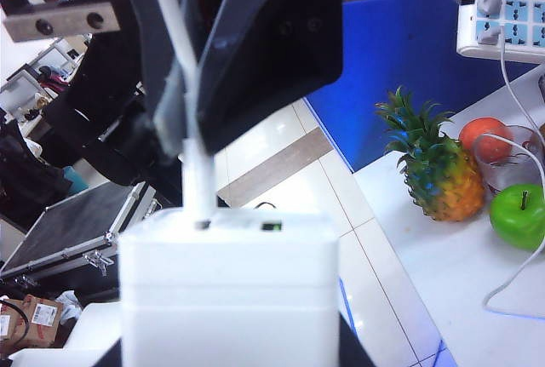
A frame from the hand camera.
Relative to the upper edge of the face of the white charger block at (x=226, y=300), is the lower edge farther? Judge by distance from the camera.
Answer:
Yes
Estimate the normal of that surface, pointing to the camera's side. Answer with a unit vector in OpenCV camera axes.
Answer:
[0.00, 0.08, -1.00]
